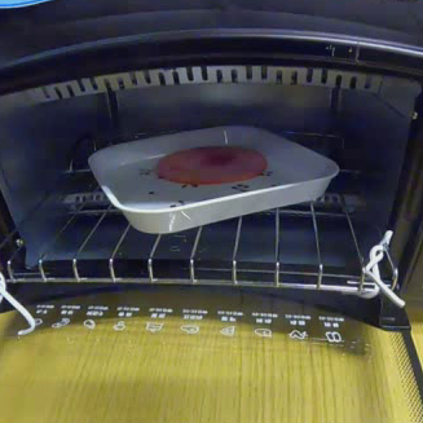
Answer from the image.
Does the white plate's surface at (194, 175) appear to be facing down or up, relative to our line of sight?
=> up
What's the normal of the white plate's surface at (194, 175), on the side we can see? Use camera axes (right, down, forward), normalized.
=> (-0.06, -0.83, -0.56)
